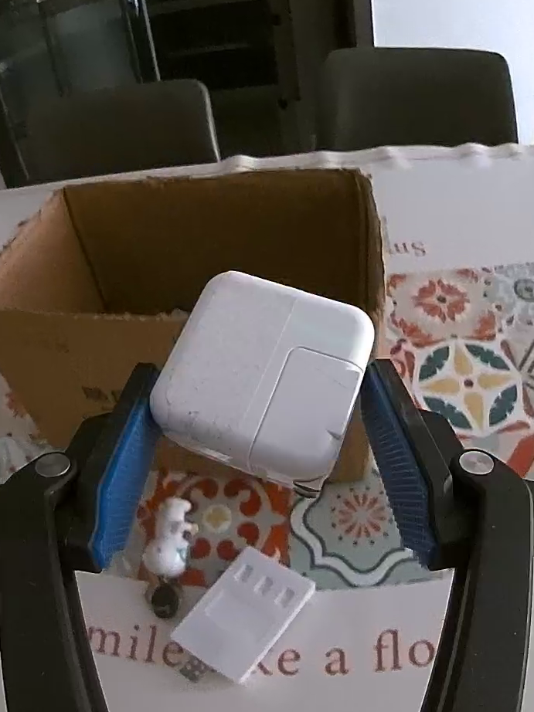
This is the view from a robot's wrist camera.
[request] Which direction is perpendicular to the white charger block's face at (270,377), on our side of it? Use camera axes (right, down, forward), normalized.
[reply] (0.00, -0.36, -0.93)
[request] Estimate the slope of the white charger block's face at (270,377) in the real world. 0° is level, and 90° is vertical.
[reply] 22°.
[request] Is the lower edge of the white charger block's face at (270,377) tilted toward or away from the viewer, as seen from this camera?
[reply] Toward the viewer.
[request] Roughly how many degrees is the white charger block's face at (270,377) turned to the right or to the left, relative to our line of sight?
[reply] 0°.
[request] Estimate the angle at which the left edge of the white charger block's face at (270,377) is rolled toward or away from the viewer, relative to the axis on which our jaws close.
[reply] 1° away from the viewer.
